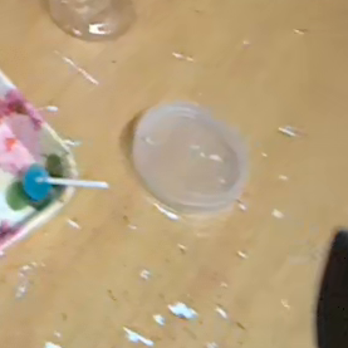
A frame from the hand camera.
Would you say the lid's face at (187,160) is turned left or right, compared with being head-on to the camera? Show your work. Normal (right, down, forward): (0.22, -0.61, -0.77)
Result: Right.
